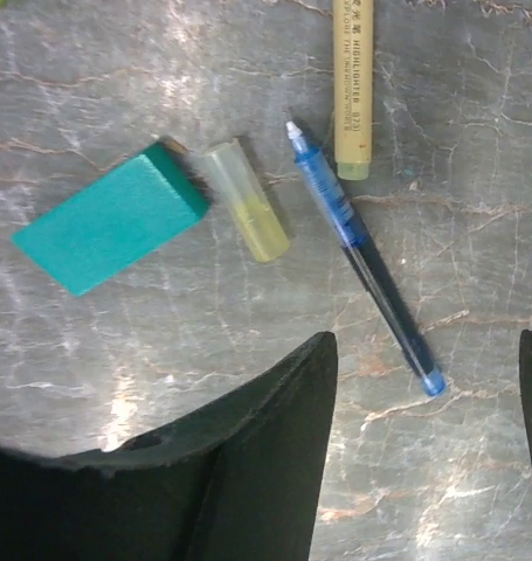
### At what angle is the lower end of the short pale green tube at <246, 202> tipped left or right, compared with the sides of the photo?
30° right.

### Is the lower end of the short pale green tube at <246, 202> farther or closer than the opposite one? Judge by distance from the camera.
Farther.

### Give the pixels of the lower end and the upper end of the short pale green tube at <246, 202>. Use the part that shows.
<277, 257> and <212, 143>

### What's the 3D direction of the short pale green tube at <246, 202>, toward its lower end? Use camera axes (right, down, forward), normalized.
x=0.47, y=0.82, z=0.32

